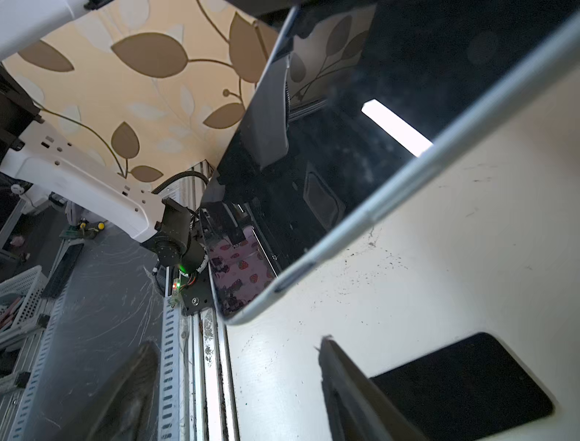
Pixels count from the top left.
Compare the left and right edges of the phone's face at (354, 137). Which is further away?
the left edge

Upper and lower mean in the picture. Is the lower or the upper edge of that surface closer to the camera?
the lower edge

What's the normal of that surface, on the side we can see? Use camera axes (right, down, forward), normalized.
(-0.75, -0.08, -0.66)

